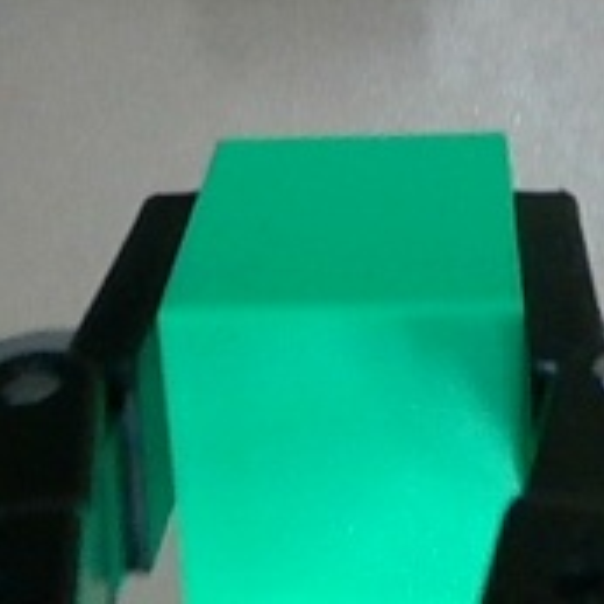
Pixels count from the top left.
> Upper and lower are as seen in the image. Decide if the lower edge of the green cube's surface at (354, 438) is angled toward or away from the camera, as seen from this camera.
away
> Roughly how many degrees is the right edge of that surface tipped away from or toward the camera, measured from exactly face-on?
toward by 7 deg
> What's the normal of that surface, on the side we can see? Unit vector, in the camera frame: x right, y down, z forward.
(-0.14, 0.47, -0.87)
